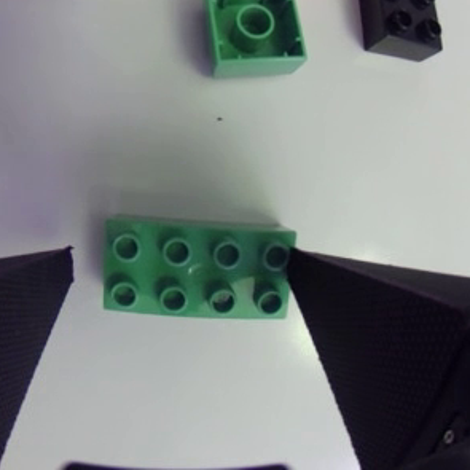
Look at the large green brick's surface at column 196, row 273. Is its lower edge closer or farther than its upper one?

farther

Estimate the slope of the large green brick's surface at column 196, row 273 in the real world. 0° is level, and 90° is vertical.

1 degree

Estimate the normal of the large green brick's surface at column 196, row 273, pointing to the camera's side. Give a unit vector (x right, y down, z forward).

[0.14, 0.16, -0.98]

